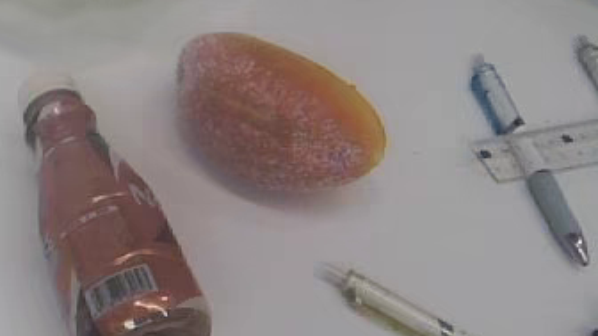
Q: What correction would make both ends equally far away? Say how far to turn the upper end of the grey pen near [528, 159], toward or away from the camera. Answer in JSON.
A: {"turn": "toward", "degrees": 35}
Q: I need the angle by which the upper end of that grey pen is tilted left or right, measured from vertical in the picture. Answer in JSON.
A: {"direction": "left", "degrees": 29}
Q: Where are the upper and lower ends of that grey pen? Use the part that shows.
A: [472, 58] and [586, 265]
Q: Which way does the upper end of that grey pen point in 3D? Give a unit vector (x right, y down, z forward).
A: (-0.24, -0.75, 0.62)
